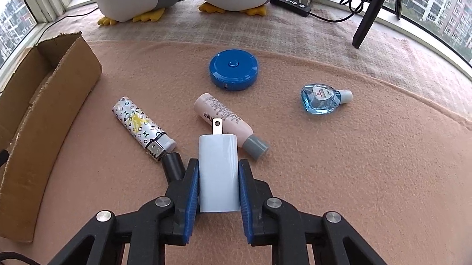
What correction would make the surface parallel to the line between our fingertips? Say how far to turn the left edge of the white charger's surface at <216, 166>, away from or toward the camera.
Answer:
turn it toward the camera by 2 degrees
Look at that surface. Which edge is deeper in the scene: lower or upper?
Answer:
upper
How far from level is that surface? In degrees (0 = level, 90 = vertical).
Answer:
5 degrees
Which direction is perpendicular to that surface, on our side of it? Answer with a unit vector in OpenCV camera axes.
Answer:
(0.05, -0.38, -0.92)
